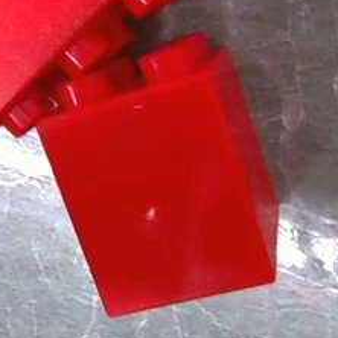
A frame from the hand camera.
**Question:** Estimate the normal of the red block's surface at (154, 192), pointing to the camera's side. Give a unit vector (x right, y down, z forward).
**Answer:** [-0.20, 0.36, -0.91]

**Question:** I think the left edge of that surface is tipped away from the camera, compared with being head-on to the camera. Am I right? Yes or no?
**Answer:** yes

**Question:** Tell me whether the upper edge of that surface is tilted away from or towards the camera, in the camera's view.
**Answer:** towards the camera

